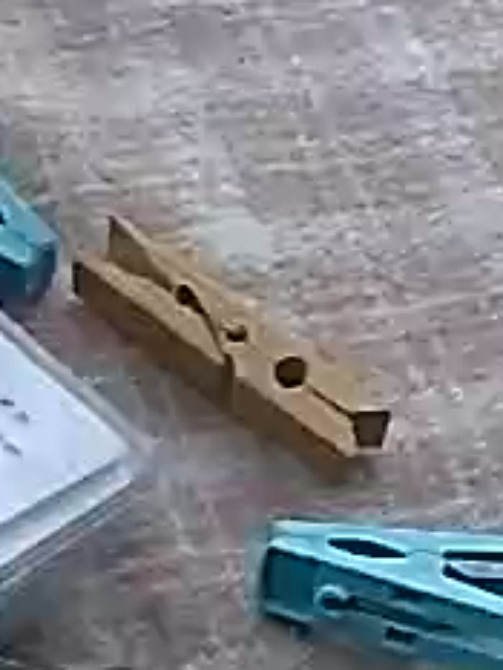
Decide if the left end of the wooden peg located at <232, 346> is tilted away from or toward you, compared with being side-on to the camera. away
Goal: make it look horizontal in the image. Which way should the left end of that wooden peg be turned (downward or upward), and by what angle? turn it down by 34°
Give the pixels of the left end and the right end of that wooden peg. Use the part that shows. <83, 245> and <381, 449>
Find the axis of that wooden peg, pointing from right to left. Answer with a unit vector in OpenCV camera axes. [-0.79, -0.54, 0.30]
